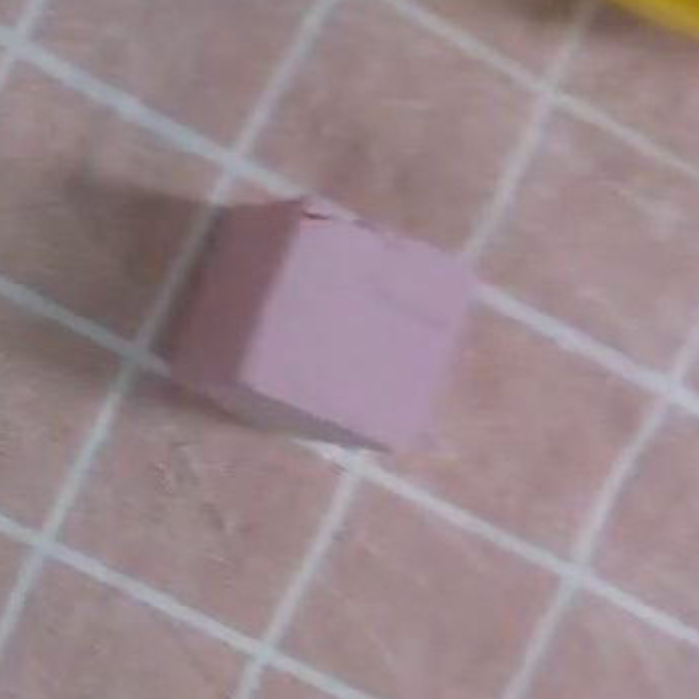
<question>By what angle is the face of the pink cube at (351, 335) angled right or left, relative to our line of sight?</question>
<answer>26 deg right</answer>
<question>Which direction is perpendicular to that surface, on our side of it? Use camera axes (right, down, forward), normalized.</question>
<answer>[0.44, 0.02, -0.90]</answer>
